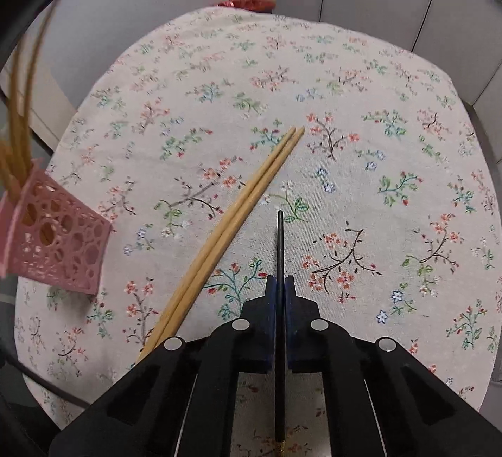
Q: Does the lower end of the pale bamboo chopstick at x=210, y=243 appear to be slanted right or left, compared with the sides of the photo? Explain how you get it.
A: Ends: lower x=140, y=364; upper x=295, y=128
Result: left
